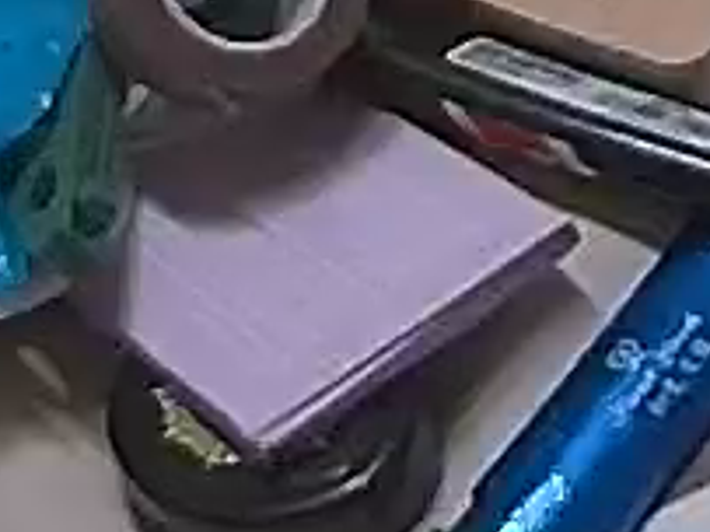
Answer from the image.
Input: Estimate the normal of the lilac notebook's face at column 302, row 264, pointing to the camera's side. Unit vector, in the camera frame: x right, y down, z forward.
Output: x=-0.24, y=-0.71, z=-0.67
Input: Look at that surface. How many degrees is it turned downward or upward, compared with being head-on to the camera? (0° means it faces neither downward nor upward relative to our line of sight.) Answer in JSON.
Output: {"direction": "up", "degrees": 47}
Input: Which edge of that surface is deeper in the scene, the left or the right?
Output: the left edge
